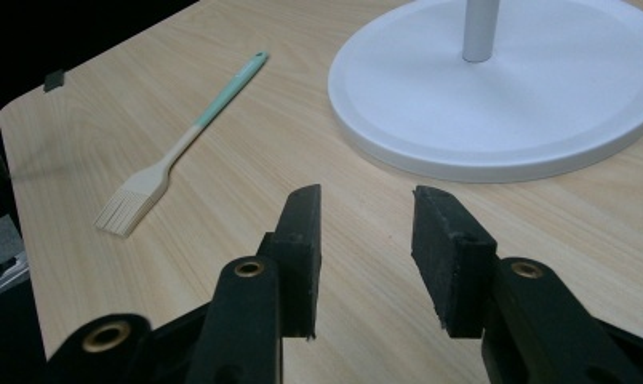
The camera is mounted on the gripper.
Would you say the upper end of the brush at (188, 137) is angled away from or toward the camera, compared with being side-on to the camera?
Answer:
Away
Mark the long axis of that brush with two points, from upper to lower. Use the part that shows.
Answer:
(264, 51) and (106, 232)
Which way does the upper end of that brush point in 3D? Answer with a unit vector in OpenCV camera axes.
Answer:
x=0.40, y=-0.77, z=0.50
